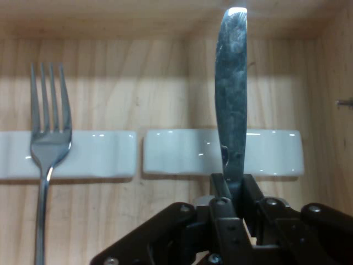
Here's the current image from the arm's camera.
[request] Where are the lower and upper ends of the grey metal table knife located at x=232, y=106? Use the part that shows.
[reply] x=233, y=201 and x=232, y=7
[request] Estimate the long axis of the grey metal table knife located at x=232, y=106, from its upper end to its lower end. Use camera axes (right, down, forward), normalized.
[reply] (0.03, 0.99, 0.16)
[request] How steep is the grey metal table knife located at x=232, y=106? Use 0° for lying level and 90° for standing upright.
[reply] 23 degrees.
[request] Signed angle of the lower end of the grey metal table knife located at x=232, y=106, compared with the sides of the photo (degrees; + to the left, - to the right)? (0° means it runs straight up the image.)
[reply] 0
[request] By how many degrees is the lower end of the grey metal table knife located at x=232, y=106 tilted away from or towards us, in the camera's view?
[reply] 5 degrees away from us.
